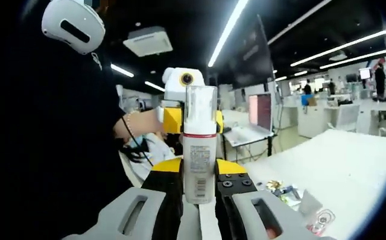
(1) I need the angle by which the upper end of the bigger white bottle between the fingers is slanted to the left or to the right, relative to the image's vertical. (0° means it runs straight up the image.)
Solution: to the right by 2 degrees
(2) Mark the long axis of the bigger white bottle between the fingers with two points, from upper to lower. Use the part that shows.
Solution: x=202, y=86 and x=198, y=204
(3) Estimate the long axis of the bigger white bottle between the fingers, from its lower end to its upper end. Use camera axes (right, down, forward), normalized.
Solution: x=0.04, y=-1.00, z=-0.04
